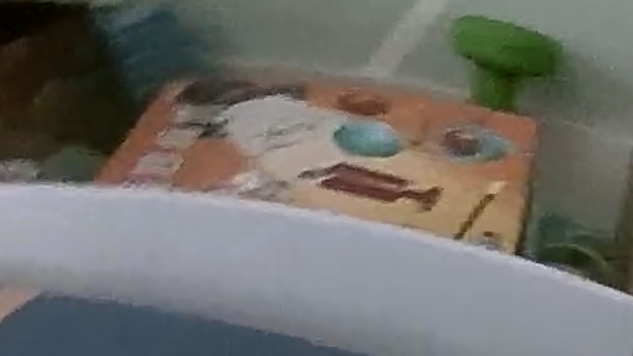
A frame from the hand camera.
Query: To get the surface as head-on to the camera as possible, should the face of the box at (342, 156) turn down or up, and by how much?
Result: turn it 56° down
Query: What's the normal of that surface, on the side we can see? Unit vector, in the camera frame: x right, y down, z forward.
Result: [-0.07, -0.81, -0.58]
